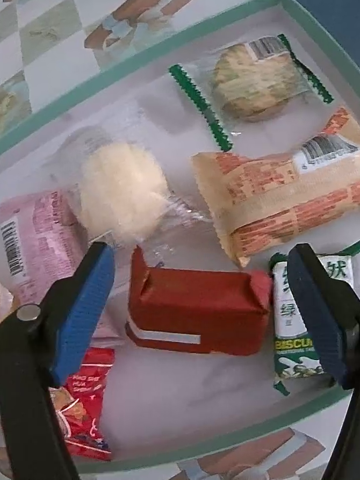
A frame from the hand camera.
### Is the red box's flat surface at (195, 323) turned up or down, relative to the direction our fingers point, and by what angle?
4° down

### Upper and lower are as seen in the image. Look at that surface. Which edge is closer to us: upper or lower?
Upper

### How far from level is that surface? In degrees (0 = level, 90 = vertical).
37°

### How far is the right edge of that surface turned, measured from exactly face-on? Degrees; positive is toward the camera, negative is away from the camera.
8

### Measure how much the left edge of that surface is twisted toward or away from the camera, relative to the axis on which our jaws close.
5° away

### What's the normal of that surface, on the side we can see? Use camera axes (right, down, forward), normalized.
(-0.13, 0.53, -0.84)

